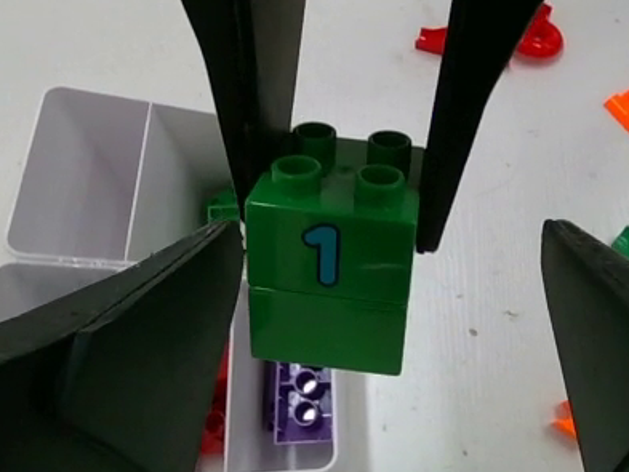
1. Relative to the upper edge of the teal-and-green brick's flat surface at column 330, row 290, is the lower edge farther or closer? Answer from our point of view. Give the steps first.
Normal (right, down, forward): [-0.21, 0.55, -0.81]
Result: farther
